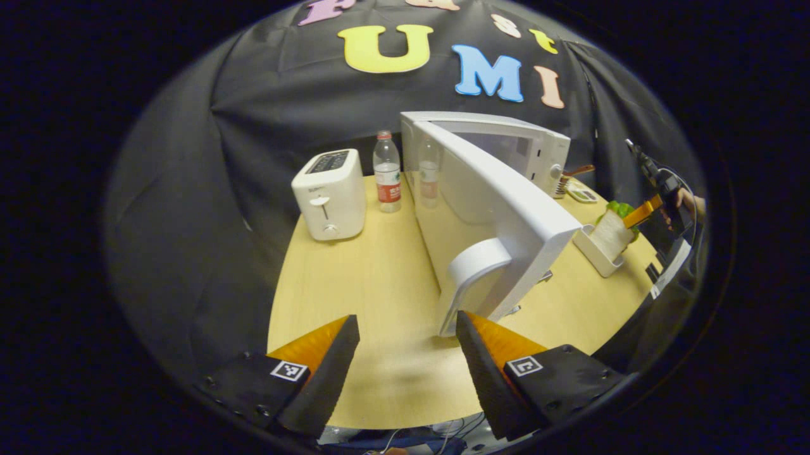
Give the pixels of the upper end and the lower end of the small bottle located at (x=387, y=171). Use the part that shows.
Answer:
(x=384, y=130) and (x=390, y=212)
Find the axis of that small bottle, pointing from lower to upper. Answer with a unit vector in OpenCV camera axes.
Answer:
(-0.03, -0.88, -0.48)
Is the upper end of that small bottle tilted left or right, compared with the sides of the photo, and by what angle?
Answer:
4 degrees left
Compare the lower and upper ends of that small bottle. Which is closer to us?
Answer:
Upper
